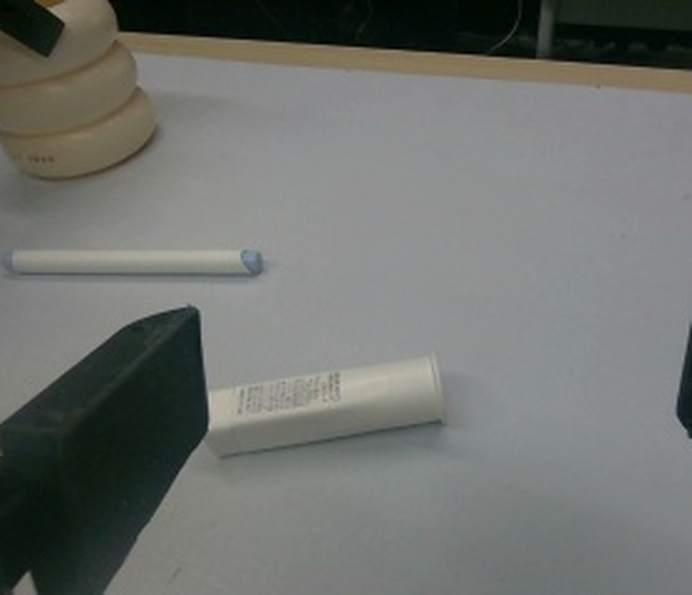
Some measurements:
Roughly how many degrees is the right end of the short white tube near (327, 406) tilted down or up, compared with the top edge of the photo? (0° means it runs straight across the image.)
Up by 9 deg

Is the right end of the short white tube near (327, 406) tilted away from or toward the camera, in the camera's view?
Toward the camera

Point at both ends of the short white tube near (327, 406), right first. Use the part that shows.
(442, 388) and (205, 425)

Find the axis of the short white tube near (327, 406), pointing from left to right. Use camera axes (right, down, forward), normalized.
(0.98, -0.16, -0.10)

